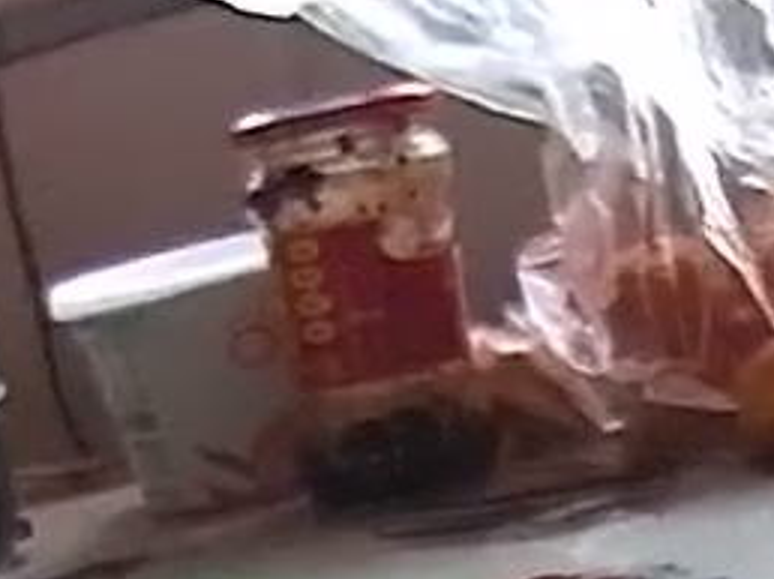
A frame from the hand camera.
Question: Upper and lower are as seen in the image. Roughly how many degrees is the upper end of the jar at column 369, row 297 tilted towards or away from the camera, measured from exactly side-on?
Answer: towards the camera by 7 deg

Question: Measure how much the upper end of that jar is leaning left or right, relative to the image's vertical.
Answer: left by 9 deg

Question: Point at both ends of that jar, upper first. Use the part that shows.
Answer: column 339, row 94 and column 402, row 502

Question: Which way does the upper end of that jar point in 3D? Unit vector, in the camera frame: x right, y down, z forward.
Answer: x=-0.16, y=-0.98, z=-0.12

